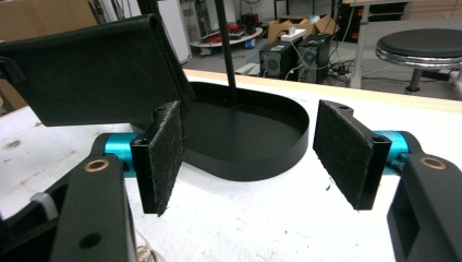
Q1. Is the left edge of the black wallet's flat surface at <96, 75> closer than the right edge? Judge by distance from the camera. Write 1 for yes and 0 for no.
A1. 0

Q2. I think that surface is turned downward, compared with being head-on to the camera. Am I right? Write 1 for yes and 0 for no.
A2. 1

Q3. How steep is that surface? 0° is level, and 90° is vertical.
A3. 86°.

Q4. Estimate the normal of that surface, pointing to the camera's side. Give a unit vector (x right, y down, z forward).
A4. [-0.22, 0.63, -0.75]

